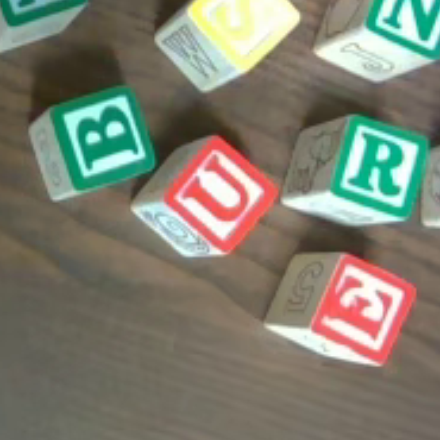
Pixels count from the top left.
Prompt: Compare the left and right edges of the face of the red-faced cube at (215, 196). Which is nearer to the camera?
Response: left

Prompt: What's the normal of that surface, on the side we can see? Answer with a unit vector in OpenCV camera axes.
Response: [0.43, -0.06, -0.90]

